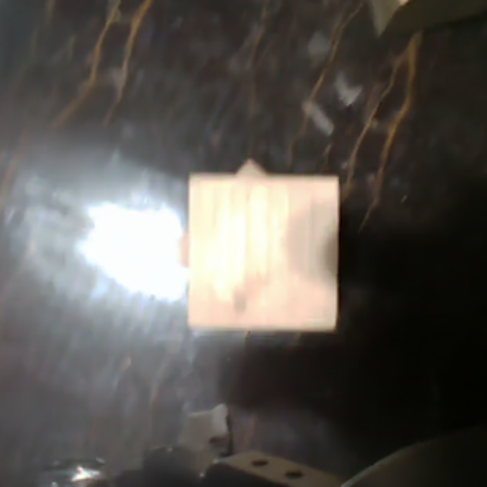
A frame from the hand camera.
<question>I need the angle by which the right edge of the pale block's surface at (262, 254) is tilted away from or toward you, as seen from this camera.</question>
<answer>3 degrees away</answer>
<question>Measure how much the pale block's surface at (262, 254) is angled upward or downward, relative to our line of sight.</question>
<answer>1 degree up</answer>
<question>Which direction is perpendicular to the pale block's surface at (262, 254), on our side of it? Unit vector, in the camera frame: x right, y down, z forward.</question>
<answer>(0.02, -0.03, -1.00)</answer>
